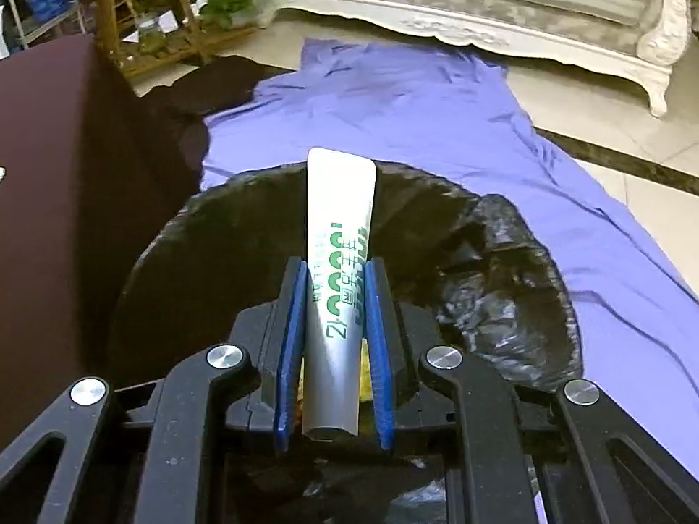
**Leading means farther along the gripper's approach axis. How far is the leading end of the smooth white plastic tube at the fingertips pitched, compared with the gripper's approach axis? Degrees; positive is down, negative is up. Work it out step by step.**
Ends: upper <342, 148>; lower <327, 438>
Axis, lower to upper (right, down, forward): (0.03, -0.89, 0.46)
Fingers: (-0.03, -0.46, 0.89)
Result: -35

